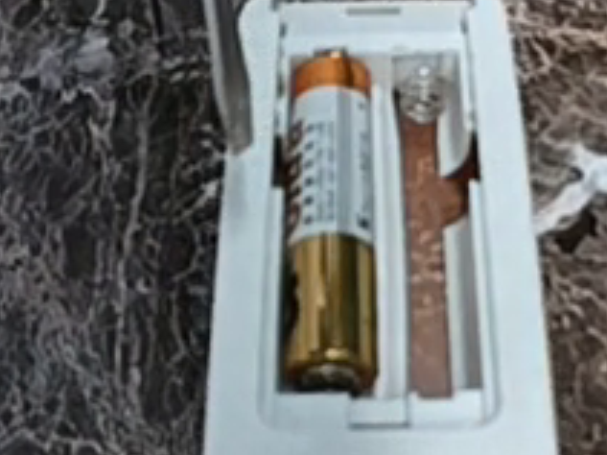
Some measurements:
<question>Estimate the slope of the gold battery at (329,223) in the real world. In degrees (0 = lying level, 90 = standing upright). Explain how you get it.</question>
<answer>Ends: upper (328,53); lower (331,393)
Axis, lower to upper (right, down, forward): x=0.01, y=-0.84, z=0.54
Up: x=-0.38, y=-0.28, z=-0.88
Result: 14°</answer>
